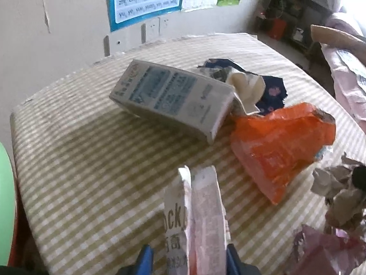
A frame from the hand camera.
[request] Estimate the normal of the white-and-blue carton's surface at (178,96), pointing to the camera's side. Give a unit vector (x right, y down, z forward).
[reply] [-0.17, -0.26, -0.95]
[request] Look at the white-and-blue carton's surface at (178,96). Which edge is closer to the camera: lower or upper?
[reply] Lower
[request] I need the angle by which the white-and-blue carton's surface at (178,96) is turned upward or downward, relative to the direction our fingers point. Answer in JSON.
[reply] {"direction": "up", "degrees": 12}
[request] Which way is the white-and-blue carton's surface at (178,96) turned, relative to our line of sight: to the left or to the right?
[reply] Left
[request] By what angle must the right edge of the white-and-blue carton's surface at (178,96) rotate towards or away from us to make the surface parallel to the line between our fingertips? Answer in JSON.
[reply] {"turn": "away", "degrees": 8}
